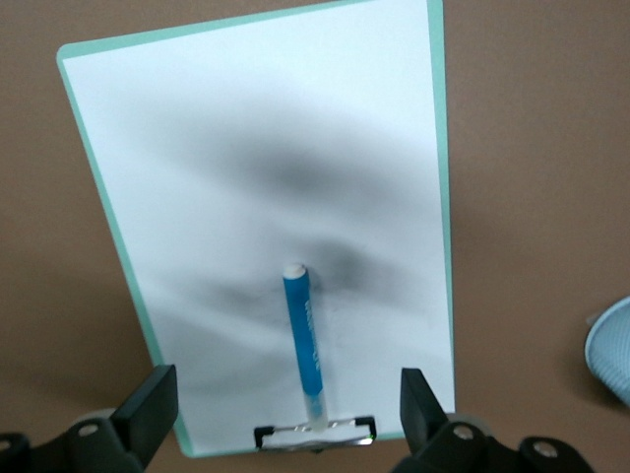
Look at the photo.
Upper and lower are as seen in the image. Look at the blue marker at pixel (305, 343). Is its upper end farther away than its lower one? No
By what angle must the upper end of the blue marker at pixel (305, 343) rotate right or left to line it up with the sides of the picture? Turn it 9° right
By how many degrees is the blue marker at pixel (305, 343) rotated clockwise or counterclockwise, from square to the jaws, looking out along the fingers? 6° counterclockwise
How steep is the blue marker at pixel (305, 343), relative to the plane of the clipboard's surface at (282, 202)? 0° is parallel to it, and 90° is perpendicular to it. 2°
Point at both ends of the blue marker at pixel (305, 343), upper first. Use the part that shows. (293, 264) and (319, 431)
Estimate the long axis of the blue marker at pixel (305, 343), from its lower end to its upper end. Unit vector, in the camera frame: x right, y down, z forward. x=-0.12, y=-0.93, z=-0.34
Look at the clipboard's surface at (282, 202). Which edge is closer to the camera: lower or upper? Upper
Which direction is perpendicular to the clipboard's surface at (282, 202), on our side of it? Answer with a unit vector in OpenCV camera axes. x=-0.02, y=0.30, z=-0.95
